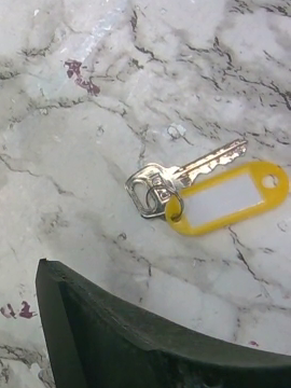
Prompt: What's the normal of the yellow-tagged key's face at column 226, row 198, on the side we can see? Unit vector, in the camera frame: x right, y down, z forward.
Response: x=-0.07, y=-0.09, z=-0.99

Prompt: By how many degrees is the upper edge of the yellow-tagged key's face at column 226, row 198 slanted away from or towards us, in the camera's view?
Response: 5° away.

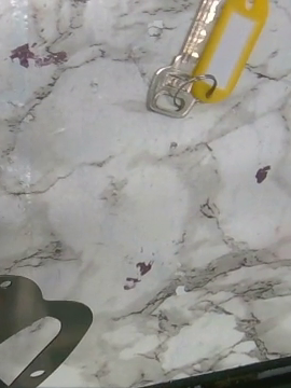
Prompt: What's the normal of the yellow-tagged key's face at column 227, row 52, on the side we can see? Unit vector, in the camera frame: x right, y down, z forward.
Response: x=0.52, y=0.21, z=-0.83

